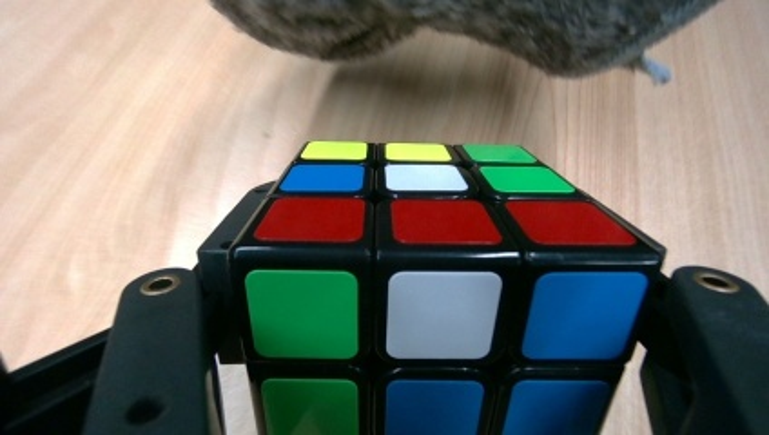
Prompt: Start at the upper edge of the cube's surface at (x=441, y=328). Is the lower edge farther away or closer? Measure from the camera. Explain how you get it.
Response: Normal (right, down, forward): [-0.01, 0.35, -0.94]
Result: farther away

